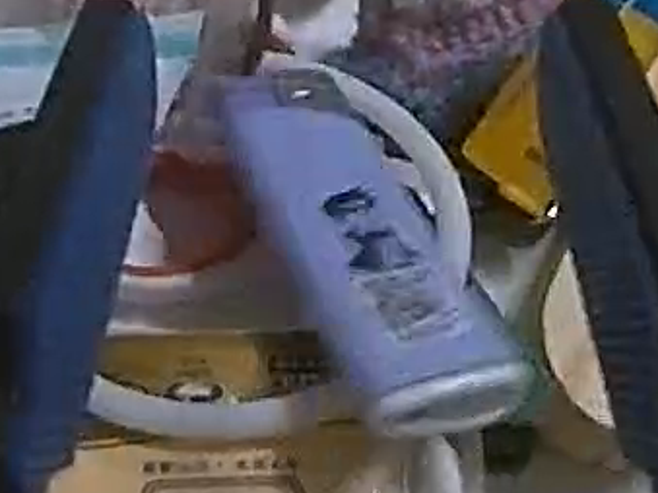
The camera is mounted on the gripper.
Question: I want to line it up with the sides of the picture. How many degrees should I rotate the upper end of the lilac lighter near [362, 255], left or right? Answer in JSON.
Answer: {"turn": "right", "degrees": 30}

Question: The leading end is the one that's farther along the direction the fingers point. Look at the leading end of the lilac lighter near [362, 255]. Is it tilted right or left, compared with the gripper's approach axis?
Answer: left

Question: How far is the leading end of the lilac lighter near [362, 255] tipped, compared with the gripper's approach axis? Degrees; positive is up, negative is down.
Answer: 7

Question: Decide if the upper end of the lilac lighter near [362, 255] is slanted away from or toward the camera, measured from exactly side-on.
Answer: away

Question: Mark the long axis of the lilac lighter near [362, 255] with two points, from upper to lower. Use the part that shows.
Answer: [257, 66] and [471, 440]

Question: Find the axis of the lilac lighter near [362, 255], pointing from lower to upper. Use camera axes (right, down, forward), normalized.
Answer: (-0.36, -0.68, 0.64)

